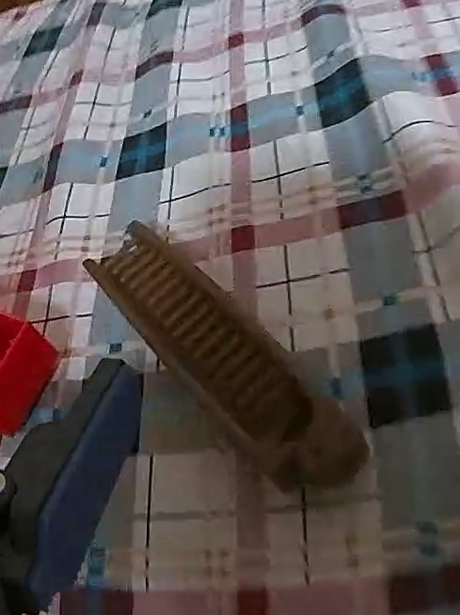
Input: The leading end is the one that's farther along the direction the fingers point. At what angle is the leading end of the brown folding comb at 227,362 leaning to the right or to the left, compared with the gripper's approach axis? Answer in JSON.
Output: {"direction": "left", "degrees": 43}
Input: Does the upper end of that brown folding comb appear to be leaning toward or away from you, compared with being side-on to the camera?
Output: Away.
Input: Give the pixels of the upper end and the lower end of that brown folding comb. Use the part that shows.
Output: 112,235 and 347,481
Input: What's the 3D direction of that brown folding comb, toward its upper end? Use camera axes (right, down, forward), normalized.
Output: x=-0.59, y=-0.57, z=0.57
